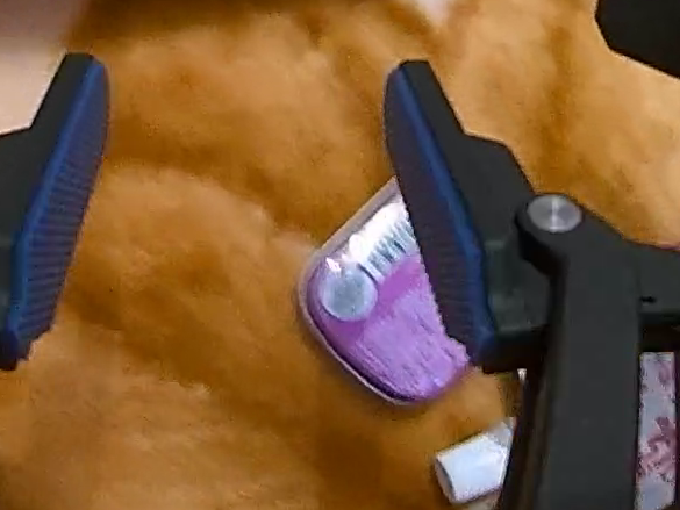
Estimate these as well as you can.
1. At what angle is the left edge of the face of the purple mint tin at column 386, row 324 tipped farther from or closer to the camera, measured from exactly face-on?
19° closer
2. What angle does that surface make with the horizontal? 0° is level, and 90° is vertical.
4°
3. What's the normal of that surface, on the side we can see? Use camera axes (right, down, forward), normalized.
(0.27, -0.07, -0.96)
